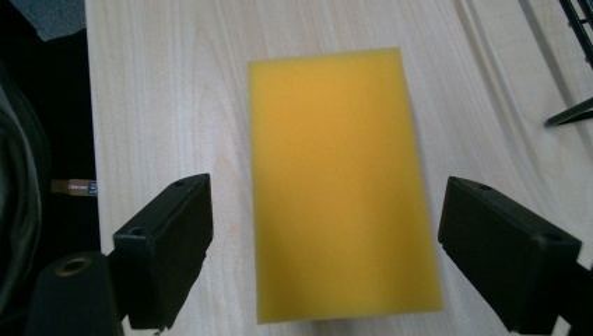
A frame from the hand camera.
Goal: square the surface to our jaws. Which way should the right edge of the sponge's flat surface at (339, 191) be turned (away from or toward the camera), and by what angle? turn it 4 degrees away from the camera
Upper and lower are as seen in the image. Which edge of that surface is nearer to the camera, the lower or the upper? lower
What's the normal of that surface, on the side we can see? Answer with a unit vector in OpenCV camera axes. [-0.06, -0.22, -0.97]
